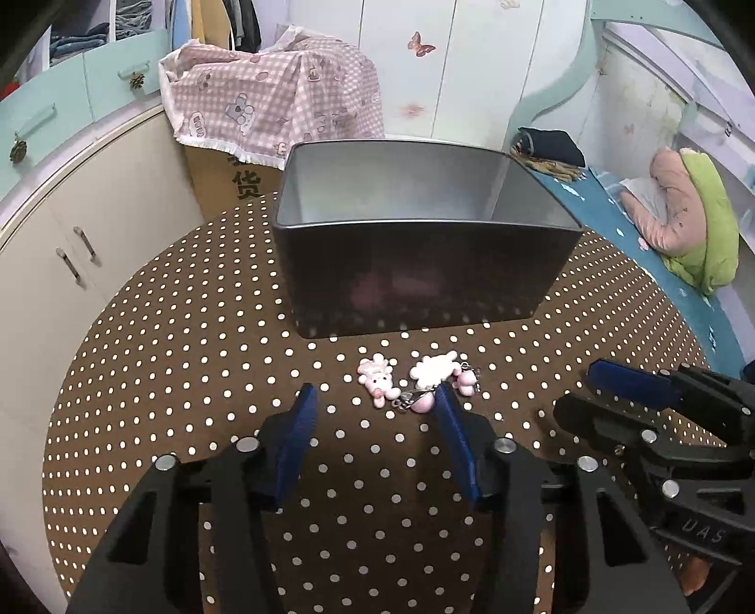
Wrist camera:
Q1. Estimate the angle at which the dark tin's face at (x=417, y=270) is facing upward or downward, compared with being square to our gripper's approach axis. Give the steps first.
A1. Normal (right, down, forward): x=0.14, y=0.77, z=-0.62
Fingers: x=-0.01, y=-0.23, z=0.97
Result: downward by 37 deg

